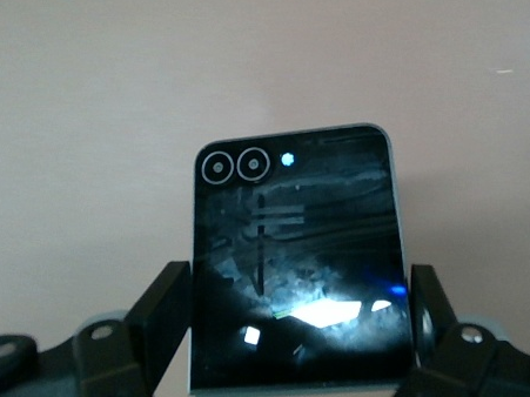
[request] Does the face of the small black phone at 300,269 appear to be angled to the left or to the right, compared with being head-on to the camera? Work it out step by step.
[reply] Normal (right, down, forward): [-0.23, -0.17, -0.96]
Result: Left
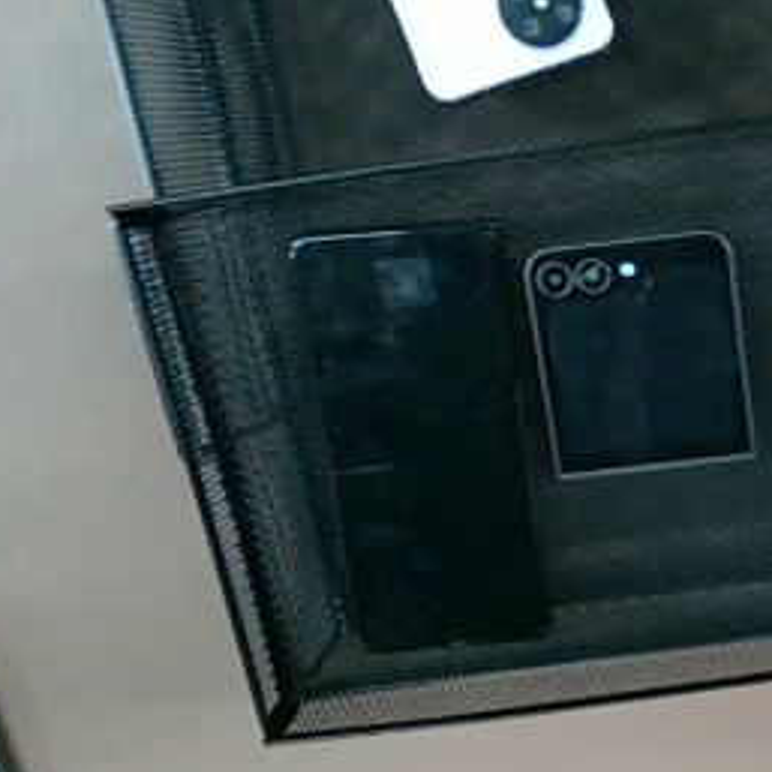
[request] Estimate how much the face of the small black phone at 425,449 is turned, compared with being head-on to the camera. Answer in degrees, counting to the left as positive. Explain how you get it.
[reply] Normal (right, down, forward): [-0.24, 0.24, -0.94]
Result: 12
